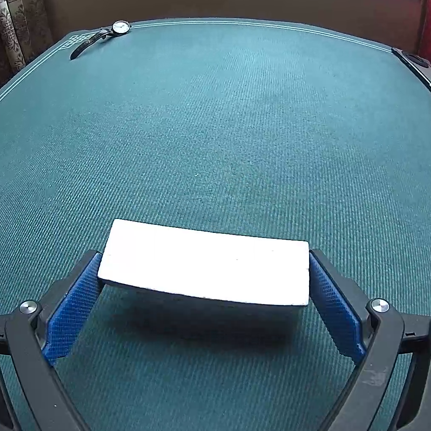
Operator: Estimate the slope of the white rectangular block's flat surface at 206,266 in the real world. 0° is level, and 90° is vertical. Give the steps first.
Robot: Normal (right, down, forward): [0.01, -0.48, -0.88]
Up: [-0.02, -0.52, -0.85]
Result: 3 degrees
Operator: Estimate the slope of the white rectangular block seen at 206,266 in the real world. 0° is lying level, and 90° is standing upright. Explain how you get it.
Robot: Ends: right 311,275; left 102,247
Axis, left to right (right, down, forward): [0.99, 0.12, -0.05]
Up: [-0.02, -0.52, -0.85]
Result: 2 degrees
